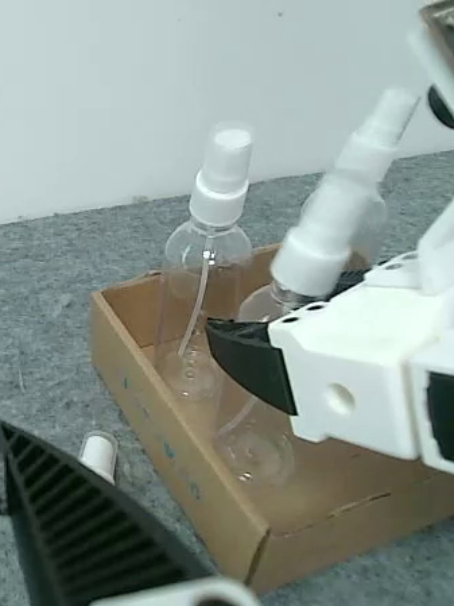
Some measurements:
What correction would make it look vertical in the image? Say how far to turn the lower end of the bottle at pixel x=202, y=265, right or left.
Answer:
Turn it 13 deg right
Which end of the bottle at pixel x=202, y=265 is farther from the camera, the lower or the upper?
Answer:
The lower end
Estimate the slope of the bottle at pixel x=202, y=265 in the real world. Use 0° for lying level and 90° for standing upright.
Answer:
85 deg
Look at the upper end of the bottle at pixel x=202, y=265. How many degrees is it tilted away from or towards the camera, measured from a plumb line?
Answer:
5 deg towards the camera
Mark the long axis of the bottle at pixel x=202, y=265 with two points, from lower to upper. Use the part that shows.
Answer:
x=171, y=395 and x=235, y=126
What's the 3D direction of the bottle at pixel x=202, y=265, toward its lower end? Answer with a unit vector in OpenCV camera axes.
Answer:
x=-0.20, y=0.73, z=0.66
